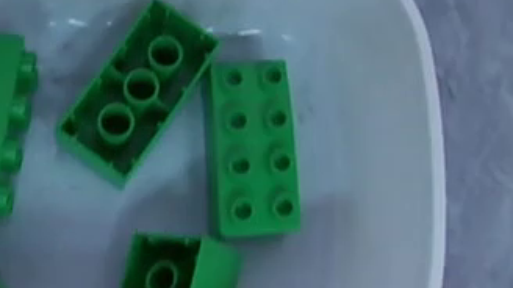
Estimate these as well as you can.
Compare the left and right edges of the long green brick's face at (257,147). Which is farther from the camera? right
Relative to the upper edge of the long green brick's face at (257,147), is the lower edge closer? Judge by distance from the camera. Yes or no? yes
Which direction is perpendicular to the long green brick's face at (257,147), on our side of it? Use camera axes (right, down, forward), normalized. x=0.25, y=-0.25, z=-0.94
